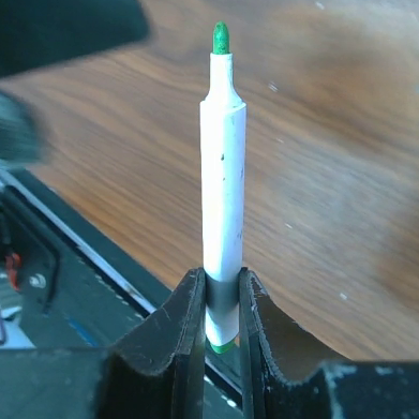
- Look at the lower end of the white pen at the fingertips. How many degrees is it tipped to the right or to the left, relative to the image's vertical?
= 0°
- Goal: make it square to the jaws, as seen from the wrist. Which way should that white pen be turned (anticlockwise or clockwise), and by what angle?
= 0°
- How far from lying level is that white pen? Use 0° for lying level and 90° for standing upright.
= 16°
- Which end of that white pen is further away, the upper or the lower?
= lower
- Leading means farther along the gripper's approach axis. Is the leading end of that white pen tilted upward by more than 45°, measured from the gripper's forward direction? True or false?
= true
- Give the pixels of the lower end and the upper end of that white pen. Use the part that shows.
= (223,352) and (221,23)
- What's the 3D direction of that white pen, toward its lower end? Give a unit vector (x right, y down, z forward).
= (0.02, 0.90, 0.44)
